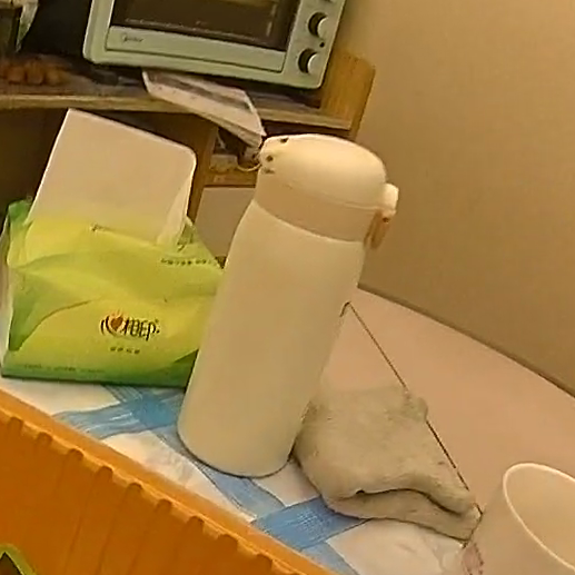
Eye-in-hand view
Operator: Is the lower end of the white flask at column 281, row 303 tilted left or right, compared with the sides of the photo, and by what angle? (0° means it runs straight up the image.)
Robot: left by 19°
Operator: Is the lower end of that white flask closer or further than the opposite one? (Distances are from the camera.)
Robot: further
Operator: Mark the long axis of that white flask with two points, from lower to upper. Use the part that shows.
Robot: column 222, row 470 and column 337, row 136
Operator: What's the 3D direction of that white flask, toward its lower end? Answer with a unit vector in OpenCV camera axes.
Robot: (-0.31, 0.89, 0.34)
